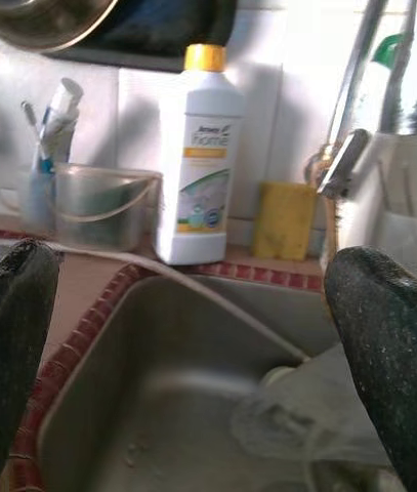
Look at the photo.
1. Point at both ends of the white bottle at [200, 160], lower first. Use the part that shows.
[189, 266] and [212, 45]
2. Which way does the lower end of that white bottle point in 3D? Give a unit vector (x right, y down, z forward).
[-0.11, 0.94, 0.31]
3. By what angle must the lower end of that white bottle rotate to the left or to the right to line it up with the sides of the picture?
Turn it 6° to the right.
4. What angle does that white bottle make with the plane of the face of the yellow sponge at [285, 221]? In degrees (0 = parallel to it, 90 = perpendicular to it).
1°.
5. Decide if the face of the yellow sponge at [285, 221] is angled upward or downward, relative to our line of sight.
Downward.
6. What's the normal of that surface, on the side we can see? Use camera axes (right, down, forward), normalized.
[-0.06, 0.29, -0.95]
